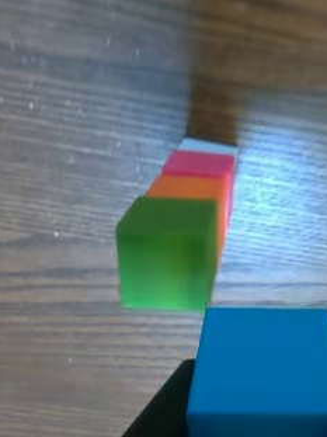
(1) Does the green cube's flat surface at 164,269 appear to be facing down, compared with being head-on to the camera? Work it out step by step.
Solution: Normal (right, down, forward): [-0.17, 0.32, -0.93]
Result: yes
